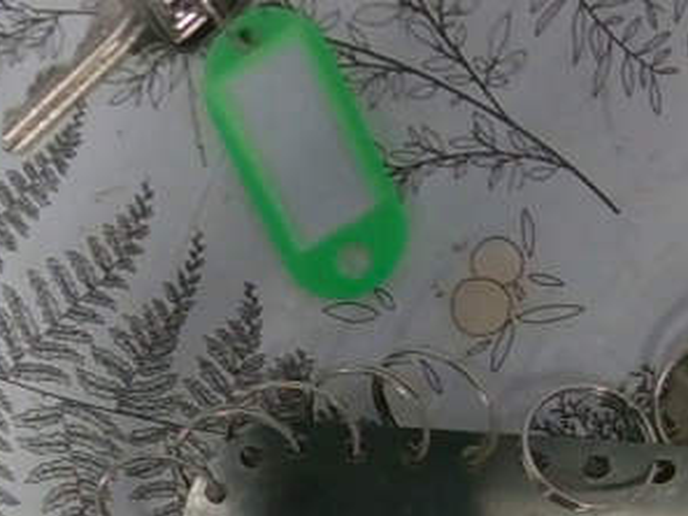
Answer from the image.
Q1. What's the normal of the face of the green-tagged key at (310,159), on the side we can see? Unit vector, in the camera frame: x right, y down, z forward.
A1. x=-0.15, y=0.00, z=-0.99

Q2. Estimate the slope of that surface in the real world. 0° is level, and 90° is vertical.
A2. 4 degrees

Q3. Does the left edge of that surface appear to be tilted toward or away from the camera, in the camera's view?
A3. away from the camera

